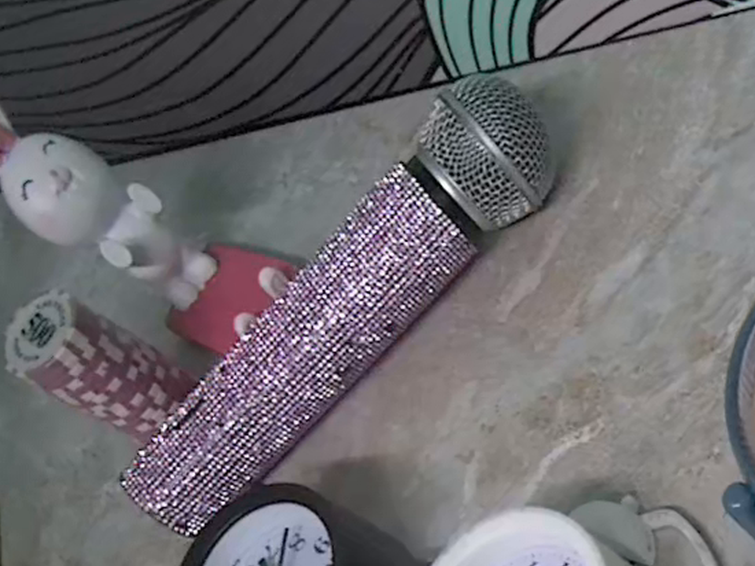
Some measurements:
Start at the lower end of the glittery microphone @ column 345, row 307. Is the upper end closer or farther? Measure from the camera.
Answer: Closer
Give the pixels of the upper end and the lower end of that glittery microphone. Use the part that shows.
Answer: column 529, row 103 and column 154, row 517
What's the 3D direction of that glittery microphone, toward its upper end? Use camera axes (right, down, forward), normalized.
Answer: [0.68, -0.72, -0.10]
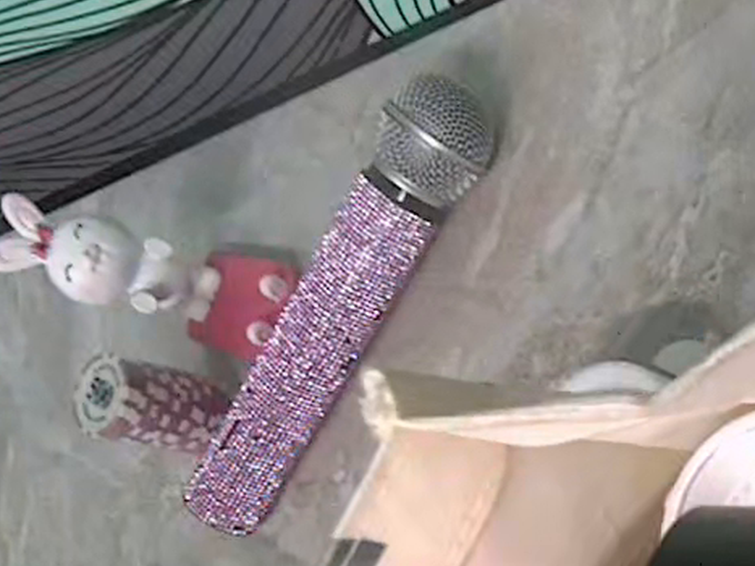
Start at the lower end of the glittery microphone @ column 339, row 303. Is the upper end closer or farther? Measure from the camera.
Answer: Closer
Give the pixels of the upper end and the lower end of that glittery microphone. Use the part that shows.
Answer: column 464, row 90 and column 209, row 524
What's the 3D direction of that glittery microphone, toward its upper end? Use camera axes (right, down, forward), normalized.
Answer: [0.49, -0.80, -0.34]
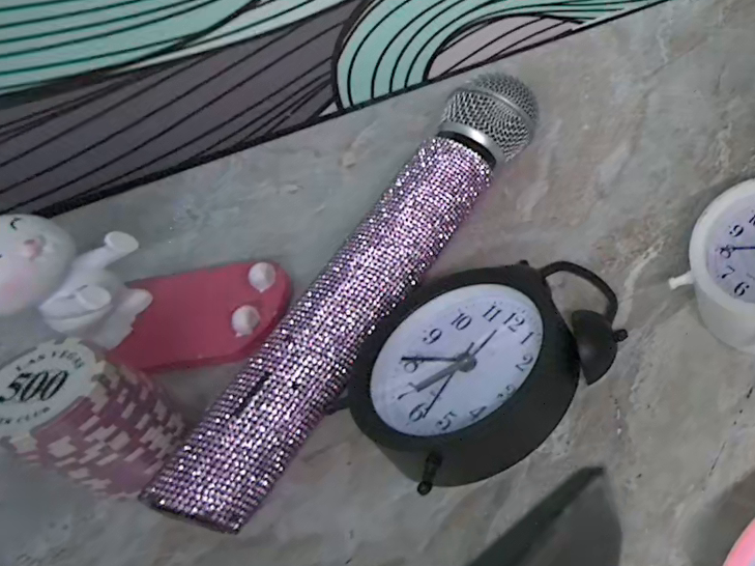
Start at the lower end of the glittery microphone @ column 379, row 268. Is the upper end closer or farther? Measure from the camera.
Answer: Farther
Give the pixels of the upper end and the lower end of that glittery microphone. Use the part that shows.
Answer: column 523, row 83 and column 184, row 520
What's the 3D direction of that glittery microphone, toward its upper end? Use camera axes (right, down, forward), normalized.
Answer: [0.51, -0.82, 0.25]
